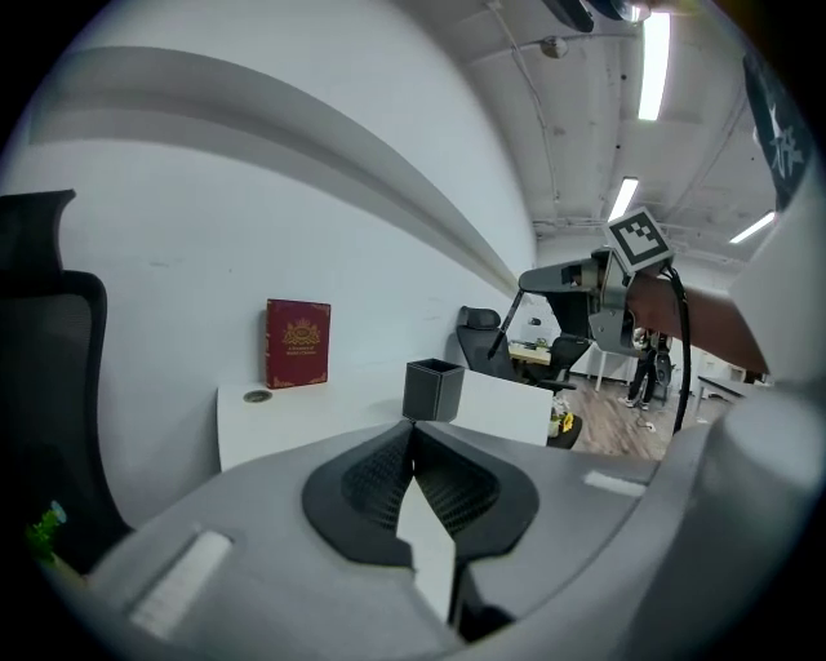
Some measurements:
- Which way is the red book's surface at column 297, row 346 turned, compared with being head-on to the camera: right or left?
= Right
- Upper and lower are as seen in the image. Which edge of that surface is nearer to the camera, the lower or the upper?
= Upper
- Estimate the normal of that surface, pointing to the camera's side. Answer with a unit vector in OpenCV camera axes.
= [0.71, 0.10, -0.70]
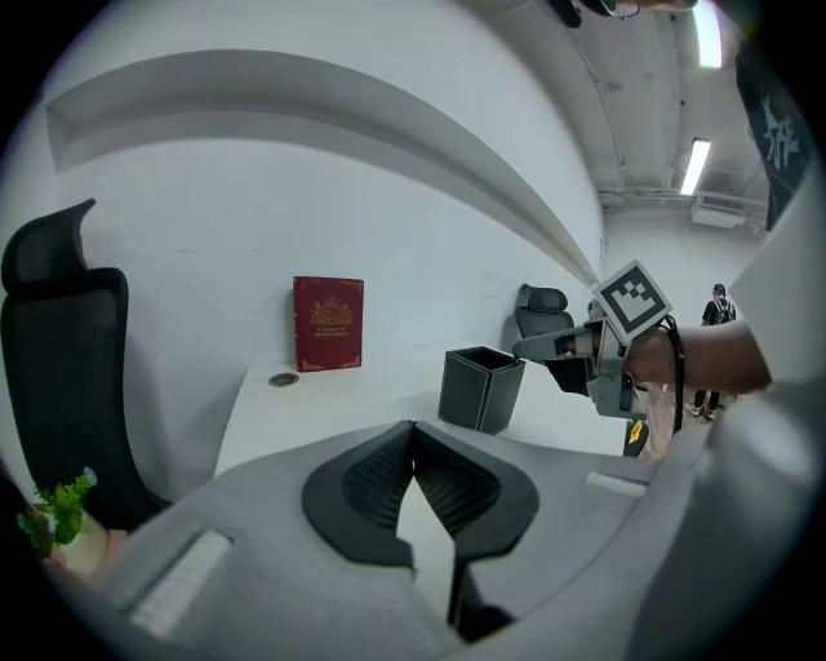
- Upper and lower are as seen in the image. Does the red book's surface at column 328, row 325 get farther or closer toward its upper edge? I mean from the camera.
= Closer
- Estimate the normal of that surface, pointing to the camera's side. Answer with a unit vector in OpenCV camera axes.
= [0.48, 0.19, -0.86]
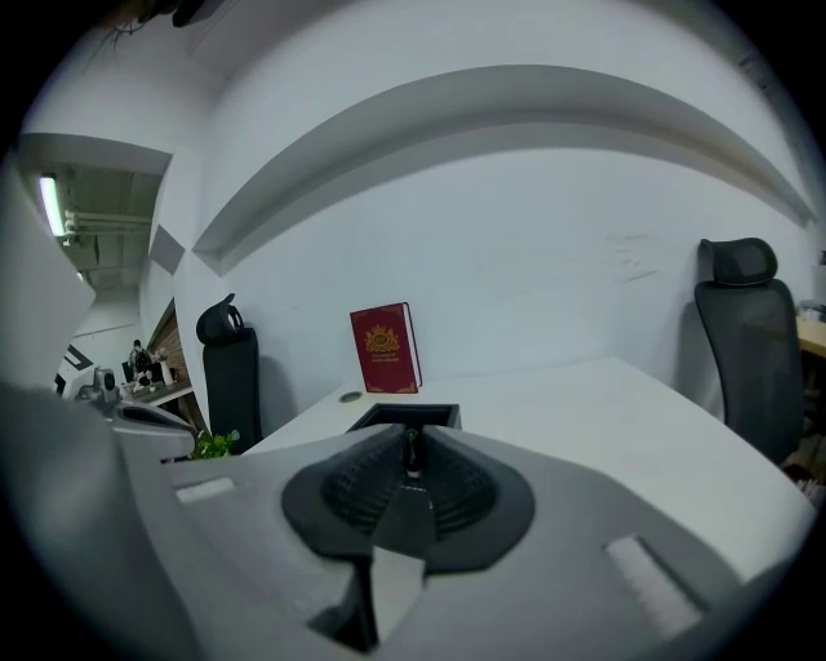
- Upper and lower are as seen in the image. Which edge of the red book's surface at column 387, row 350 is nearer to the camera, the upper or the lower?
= Upper
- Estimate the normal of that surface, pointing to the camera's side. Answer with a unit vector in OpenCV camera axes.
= [-0.37, 0.16, -0.92]
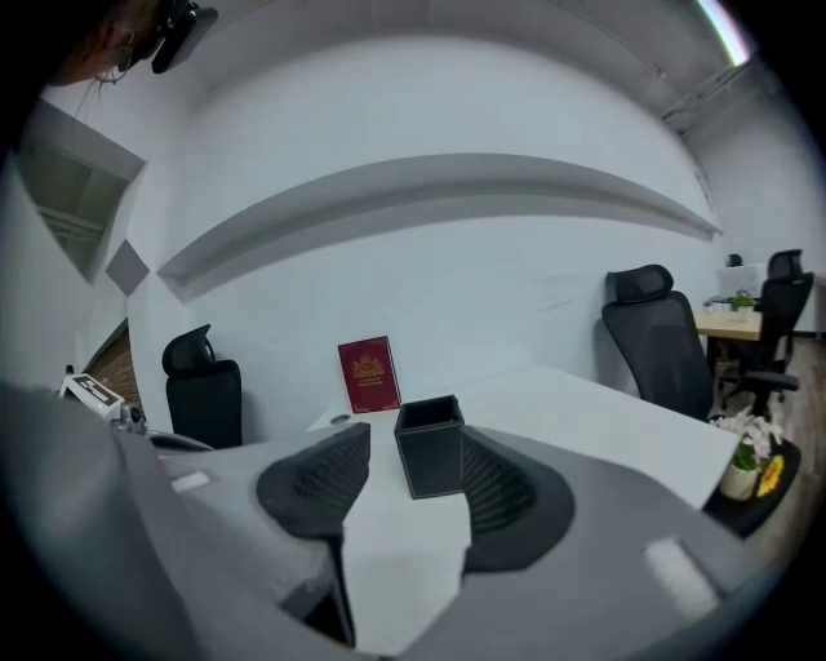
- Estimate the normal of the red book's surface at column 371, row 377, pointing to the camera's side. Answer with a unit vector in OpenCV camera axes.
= [-0.09, 0.02, -1.00]
